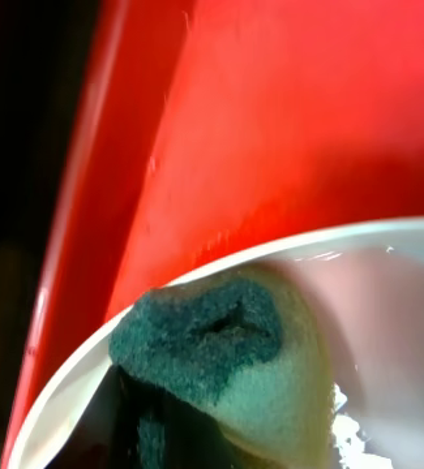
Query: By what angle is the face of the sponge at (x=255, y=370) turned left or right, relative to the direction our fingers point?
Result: 26° right.
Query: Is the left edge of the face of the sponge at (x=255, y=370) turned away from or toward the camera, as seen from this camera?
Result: Toward.
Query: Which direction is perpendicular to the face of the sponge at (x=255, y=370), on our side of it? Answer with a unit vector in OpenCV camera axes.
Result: [0.52, -0.06, -0.85]
